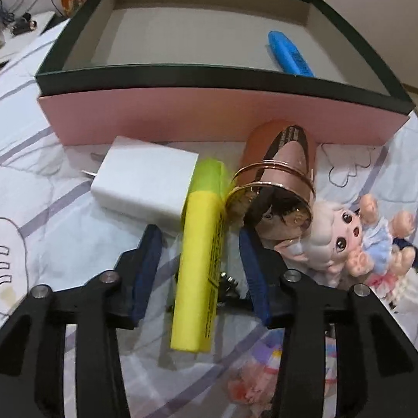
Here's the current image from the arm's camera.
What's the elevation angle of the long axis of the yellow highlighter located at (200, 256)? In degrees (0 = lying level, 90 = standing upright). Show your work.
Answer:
Ends: lower (189, 351); upper (210, 158)
Axis, upper to lower (right, down, forward): [-0.09, 0.92, -0.39]
Up: [0.16, -0.33, -0.93]
Result: 3 degrees
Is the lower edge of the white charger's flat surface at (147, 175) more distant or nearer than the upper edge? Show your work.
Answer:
Normal (right, down, forward): [0.14, -0.33, -0.93]
Result: Nearer
